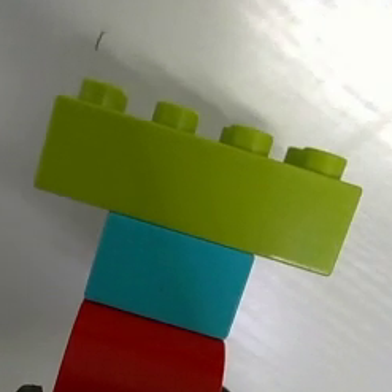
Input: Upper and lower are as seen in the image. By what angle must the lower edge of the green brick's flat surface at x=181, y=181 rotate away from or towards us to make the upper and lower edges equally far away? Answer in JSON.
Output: {"turn": "towards", "degrees": 4}
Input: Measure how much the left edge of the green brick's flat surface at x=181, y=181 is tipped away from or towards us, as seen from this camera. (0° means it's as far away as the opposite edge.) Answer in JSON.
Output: {"direction": "none", "degrees": 0}
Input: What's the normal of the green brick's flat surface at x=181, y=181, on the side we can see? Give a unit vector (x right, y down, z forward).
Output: x=0.01, y=0.09, z=-1.00
